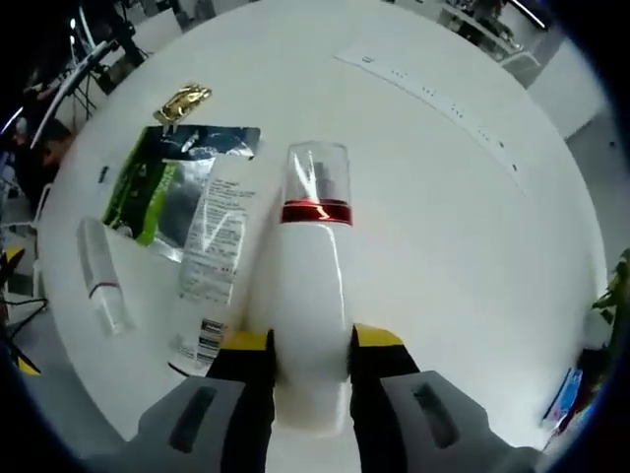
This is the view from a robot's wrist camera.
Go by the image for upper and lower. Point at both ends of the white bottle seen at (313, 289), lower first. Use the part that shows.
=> (312, 434) and (314, 142)
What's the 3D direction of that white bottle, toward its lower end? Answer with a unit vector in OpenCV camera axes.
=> (0.00, 0.97, -0.25)
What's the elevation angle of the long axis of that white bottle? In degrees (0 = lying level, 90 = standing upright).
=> 2 deg
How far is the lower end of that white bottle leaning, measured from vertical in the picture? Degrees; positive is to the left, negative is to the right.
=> 0
